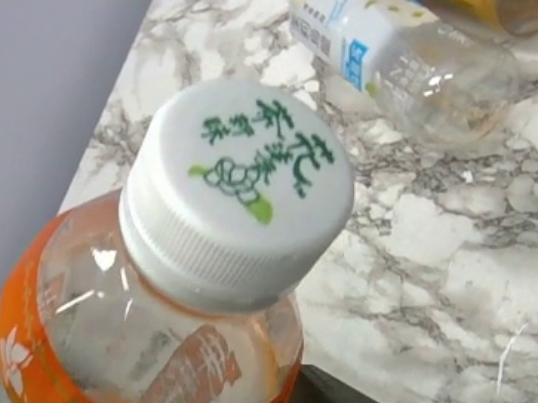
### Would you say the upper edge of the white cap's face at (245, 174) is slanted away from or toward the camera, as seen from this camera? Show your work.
Normal (right, down, forward): (0.37, -0.58, -0.73)
Result: Away from the camera

